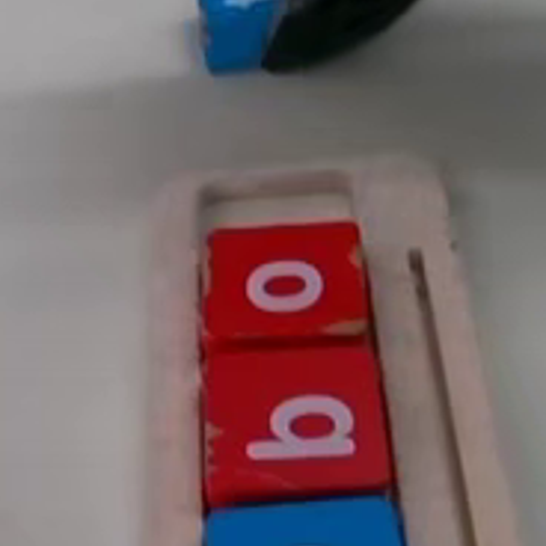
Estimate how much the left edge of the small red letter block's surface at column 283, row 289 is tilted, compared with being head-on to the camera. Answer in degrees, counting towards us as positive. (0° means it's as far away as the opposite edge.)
-4
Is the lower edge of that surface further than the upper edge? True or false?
false
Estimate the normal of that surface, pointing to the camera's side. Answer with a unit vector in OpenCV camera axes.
[-0.06, -0.71, -0.70]
